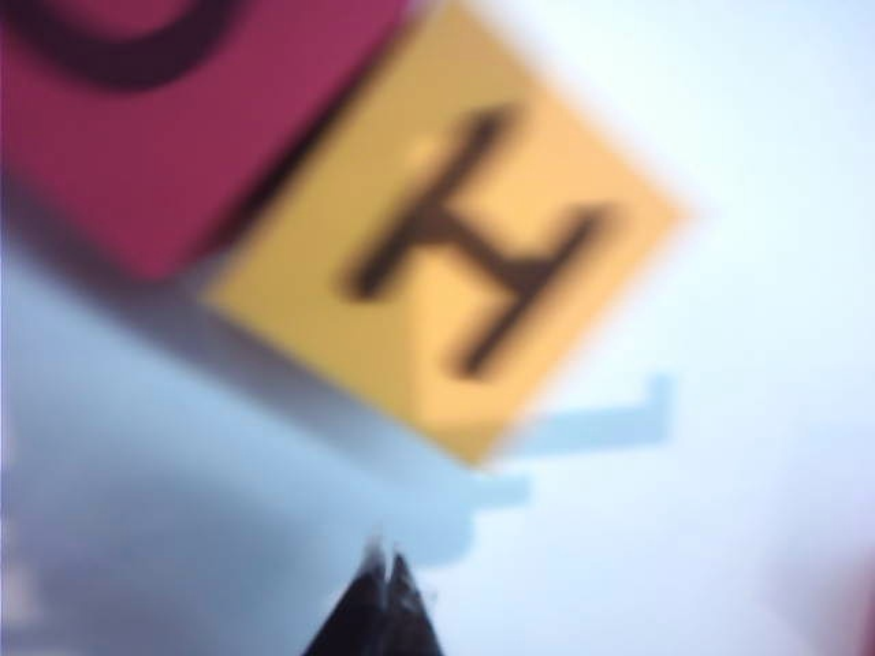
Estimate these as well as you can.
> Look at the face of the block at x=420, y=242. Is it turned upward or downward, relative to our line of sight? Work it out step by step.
Normal (right, down, forward): [0.10, 0.33, -0.94]
Result: Down.
